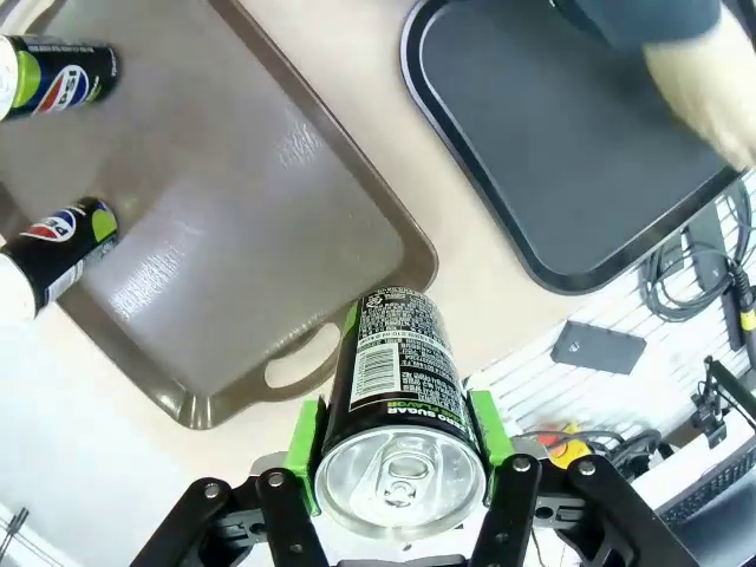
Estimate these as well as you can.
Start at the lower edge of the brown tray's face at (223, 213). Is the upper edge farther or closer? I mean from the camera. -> closer
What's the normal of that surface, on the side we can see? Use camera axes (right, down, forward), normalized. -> (0.03, 0.44, -0.90)
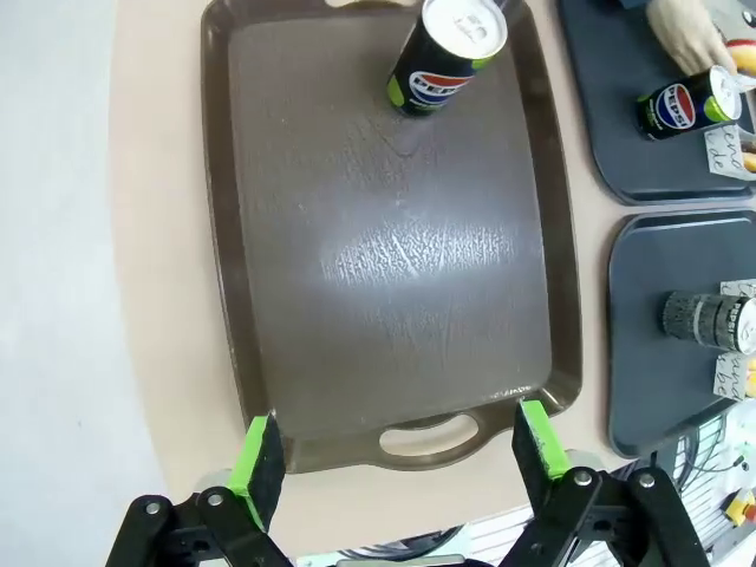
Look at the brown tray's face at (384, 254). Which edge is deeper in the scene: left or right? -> right
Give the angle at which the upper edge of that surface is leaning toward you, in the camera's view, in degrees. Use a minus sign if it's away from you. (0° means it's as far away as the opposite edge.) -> 0
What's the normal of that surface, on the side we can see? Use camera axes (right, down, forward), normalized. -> (0.17, 0.07, -0.98)
